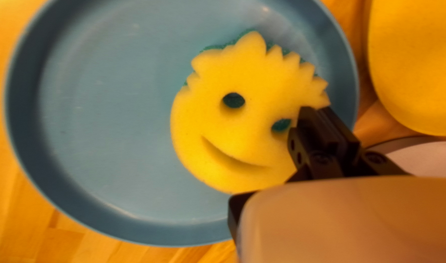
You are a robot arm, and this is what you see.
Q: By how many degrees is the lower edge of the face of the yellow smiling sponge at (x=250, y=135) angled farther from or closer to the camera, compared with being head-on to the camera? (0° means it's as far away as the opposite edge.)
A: farther from the camera by 25 deg
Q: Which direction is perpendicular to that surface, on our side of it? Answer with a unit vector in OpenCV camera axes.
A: x=0.04, y=0.40, z=-0.91
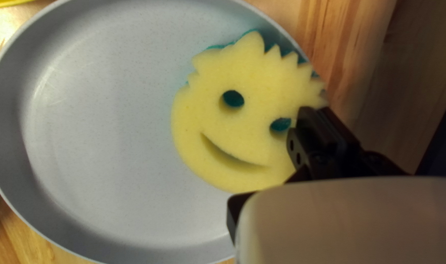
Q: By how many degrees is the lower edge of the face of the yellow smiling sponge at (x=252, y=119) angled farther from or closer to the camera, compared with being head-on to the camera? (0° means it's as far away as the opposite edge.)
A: farther from the camera by 18 deg
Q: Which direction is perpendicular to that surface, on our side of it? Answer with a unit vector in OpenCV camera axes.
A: x=-0.11, y=0.35, z=-0.93
